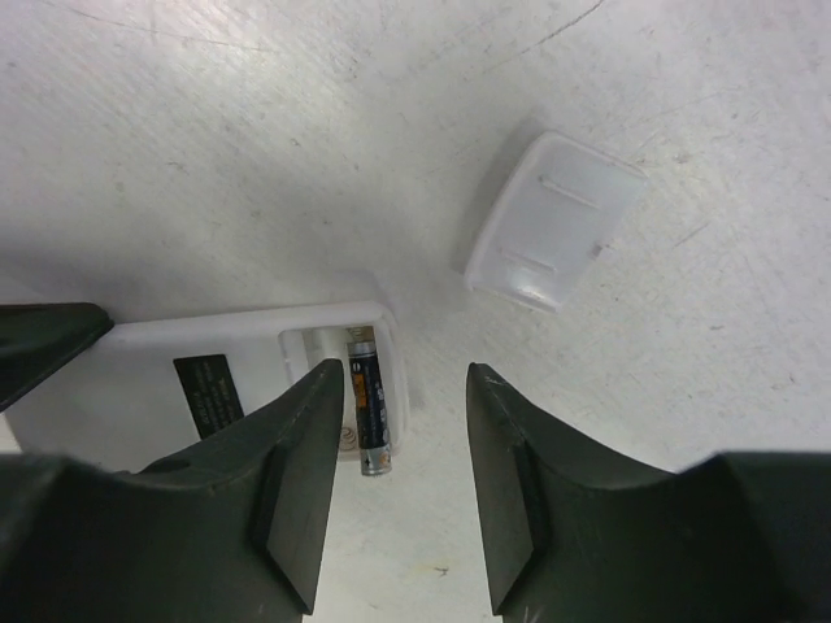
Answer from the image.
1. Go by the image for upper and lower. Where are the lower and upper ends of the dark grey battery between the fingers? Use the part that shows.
column 380, row 474 and column 360, row 341
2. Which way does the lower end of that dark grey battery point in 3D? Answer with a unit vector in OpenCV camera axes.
x=0.13, y=0.99, z=0.09
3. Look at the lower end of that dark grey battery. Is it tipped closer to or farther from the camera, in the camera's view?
farther from the camera
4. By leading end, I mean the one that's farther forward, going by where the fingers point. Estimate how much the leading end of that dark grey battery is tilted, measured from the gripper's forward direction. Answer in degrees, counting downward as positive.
-45
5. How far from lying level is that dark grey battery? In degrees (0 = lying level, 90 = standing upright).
27 deg
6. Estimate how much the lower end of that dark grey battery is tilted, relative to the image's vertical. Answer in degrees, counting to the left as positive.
-8
